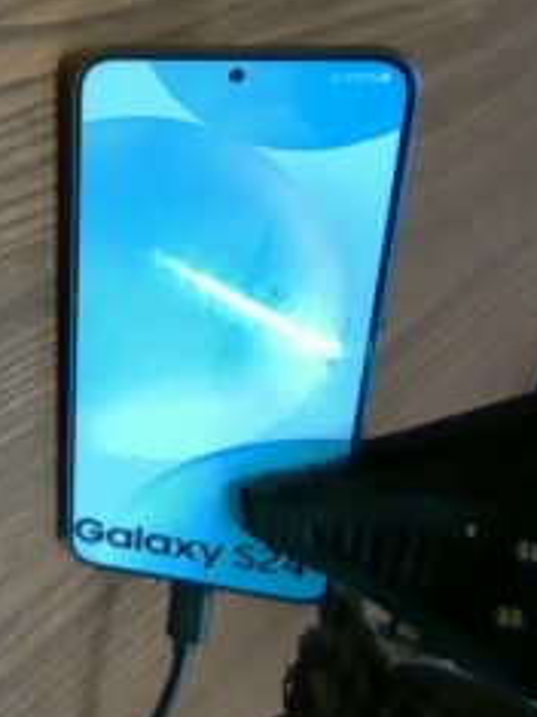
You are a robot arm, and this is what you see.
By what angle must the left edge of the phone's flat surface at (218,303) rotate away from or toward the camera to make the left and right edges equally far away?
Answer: Turn it 1 degree away from the camera.
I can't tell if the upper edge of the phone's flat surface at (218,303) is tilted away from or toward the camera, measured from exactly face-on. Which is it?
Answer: Toward the camera.
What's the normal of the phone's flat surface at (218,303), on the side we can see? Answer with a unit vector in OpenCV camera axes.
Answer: x=0.04, y=0.47, z=-0.88
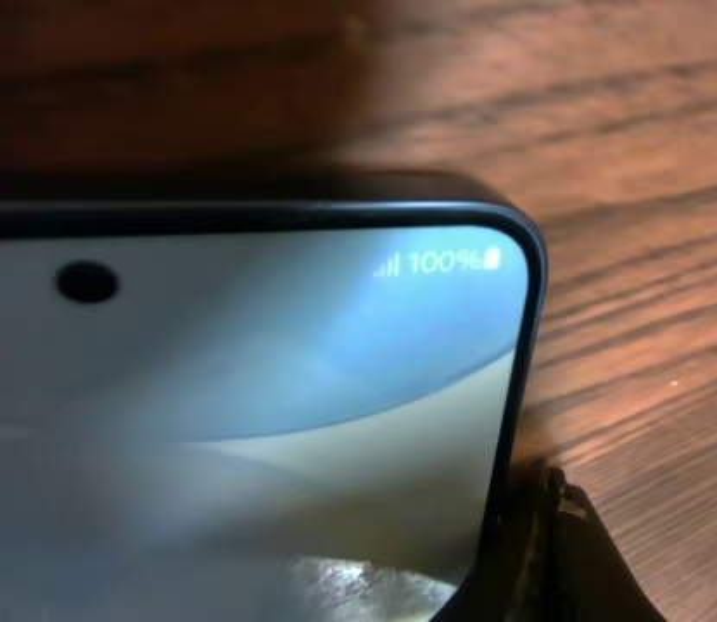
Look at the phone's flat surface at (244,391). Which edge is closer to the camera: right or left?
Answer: The left edge.
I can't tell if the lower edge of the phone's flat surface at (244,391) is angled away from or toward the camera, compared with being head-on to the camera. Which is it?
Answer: Away from the camera.
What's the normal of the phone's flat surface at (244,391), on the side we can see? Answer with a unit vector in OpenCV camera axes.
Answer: x=0.24, y=0.52, z=-0.82
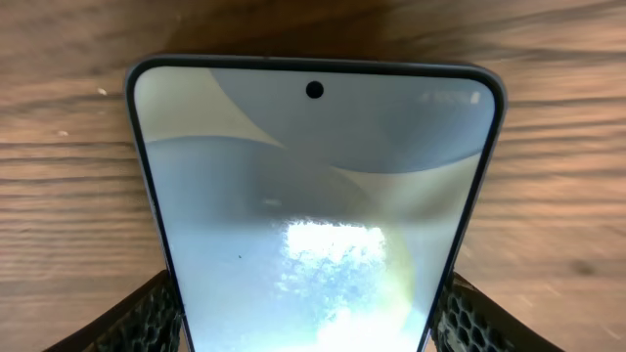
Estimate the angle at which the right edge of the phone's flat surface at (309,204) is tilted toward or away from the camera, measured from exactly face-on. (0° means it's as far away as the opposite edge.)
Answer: 3 degrees toward the camera.
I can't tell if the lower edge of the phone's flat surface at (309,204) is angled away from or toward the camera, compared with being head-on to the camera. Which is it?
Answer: Away from the camera.
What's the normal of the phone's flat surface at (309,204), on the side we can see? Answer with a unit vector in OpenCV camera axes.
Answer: x=-0.03, y=0.46, z=-0.89
